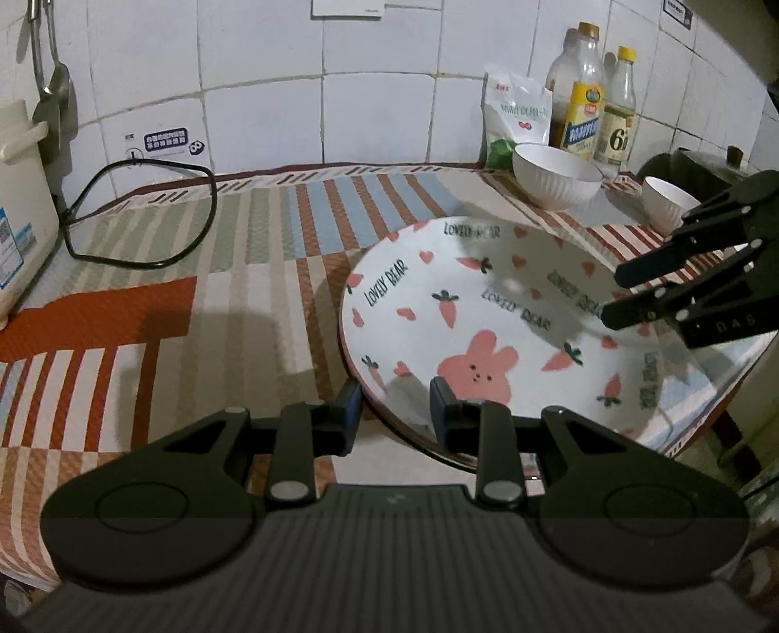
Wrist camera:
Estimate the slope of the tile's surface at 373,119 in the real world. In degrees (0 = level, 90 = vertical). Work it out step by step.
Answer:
Normal (right, down, forward): x=0.28, y=0.68, z=-0.67
Up: x=0.06, y=-0.70, z=-0.72
Result: 89 degrees
